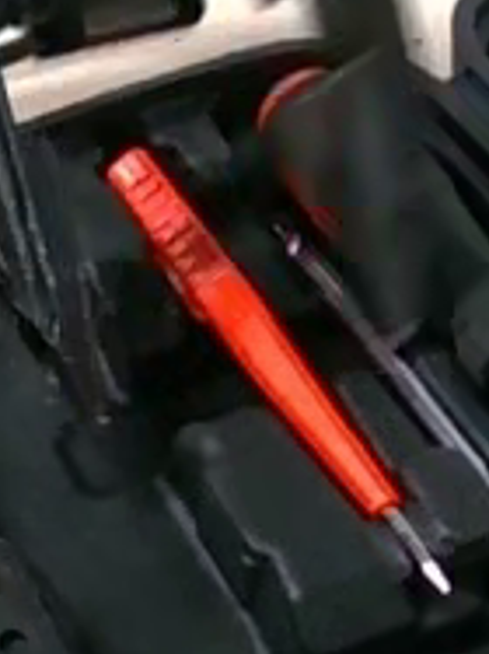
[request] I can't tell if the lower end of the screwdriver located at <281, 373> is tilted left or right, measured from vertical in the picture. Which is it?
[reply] right
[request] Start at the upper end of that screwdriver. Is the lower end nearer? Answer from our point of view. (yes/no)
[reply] yes
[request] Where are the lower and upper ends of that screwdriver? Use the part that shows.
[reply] <450, 591> and <115, 159>
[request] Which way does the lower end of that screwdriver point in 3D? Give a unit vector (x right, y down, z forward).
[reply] (0.50, 0.65, -0.58)
